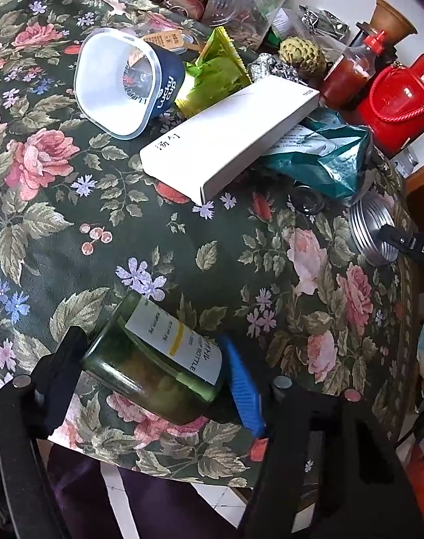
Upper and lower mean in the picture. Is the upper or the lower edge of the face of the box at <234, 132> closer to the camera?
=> lower
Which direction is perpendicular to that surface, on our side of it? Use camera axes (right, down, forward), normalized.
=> (0.02, -0.38, -0.93)
